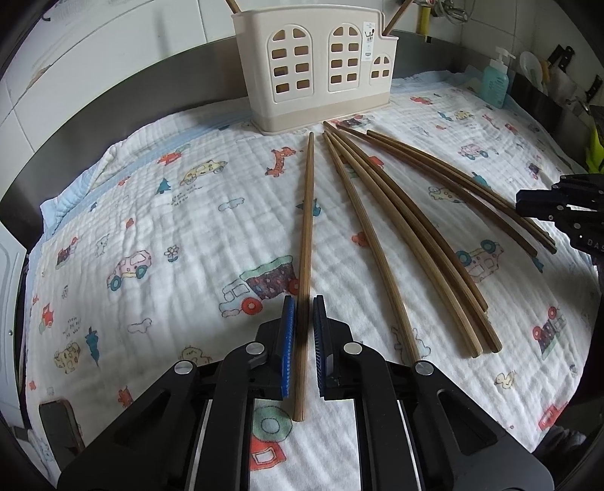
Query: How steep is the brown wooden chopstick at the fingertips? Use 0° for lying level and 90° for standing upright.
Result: 1°
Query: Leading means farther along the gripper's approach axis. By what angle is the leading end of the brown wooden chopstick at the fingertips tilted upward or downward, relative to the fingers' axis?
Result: 42° up
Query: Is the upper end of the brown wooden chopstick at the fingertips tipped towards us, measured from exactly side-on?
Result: No
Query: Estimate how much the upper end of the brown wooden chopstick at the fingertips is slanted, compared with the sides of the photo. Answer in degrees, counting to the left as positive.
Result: -3
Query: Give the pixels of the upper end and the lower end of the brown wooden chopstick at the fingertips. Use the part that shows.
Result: (311, 132) and (298, 421)
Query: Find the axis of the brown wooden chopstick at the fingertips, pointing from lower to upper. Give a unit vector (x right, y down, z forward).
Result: [0.05, -0.85, 0.53]
